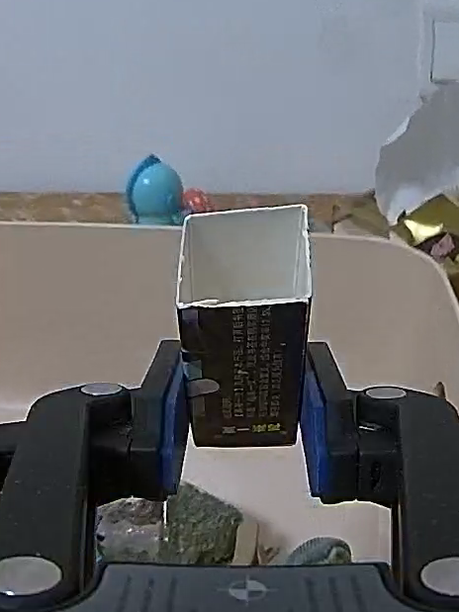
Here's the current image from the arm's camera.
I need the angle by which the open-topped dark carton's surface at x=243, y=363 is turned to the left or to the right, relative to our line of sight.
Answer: 1° left
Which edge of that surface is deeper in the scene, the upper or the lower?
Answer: lower
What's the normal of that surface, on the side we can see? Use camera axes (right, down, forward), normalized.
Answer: [-0.03, 0.55, -0.83]
